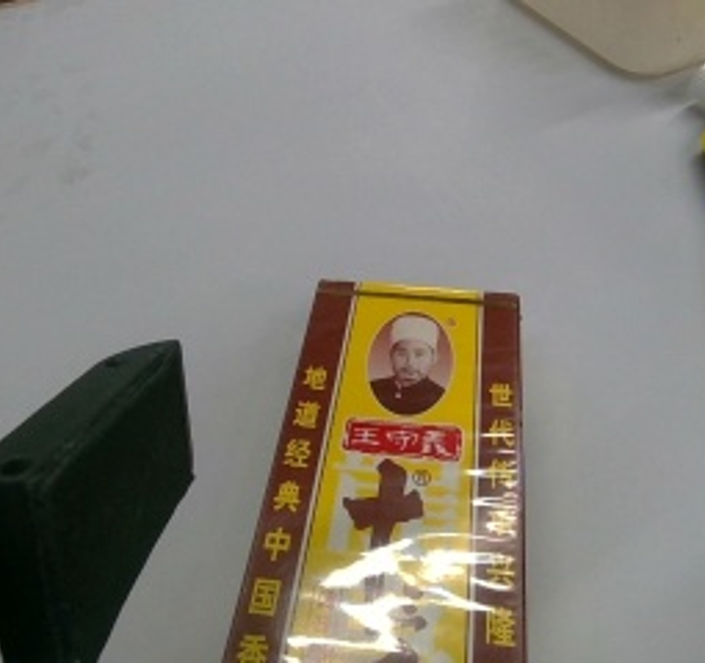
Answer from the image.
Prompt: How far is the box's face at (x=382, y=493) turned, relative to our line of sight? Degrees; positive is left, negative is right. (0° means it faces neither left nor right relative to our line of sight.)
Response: 0

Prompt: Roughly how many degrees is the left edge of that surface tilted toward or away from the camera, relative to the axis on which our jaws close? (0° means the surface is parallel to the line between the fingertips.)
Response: 0 degrees.

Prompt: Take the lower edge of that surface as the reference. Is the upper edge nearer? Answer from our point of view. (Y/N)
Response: N

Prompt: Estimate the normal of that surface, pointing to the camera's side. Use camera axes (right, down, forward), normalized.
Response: (-0.05, -0.62, -0.78)

